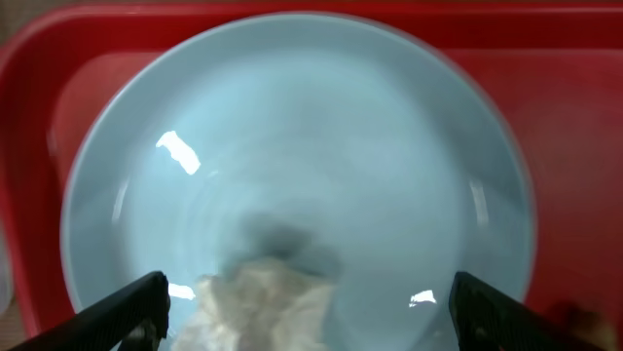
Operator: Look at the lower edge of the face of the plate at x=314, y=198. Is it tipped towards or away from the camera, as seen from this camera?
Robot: away
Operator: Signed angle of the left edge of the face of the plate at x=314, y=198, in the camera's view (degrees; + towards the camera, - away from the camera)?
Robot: 3
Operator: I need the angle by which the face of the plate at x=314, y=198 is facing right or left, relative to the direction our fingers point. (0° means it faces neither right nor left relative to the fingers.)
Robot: 2 degrees right
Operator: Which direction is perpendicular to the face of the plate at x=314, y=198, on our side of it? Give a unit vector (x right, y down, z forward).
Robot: [0.04, 0.21, -0.98]
